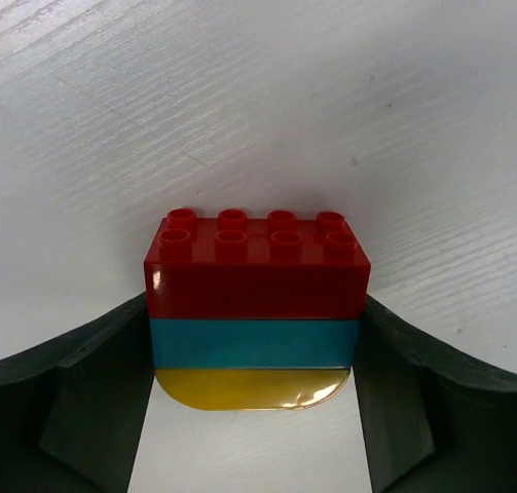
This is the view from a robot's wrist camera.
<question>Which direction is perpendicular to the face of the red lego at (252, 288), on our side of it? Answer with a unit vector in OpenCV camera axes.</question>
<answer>(0.04, 0.44, -0.90)</answer>
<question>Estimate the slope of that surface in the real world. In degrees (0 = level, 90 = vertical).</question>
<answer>1 degree</answer>
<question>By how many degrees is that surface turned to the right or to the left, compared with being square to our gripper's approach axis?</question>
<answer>right by 4 degrees</answer>
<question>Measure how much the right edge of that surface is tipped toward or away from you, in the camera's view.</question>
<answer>away by 2 degrees</answer>
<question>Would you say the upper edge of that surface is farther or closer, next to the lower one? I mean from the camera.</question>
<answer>closer</answer>
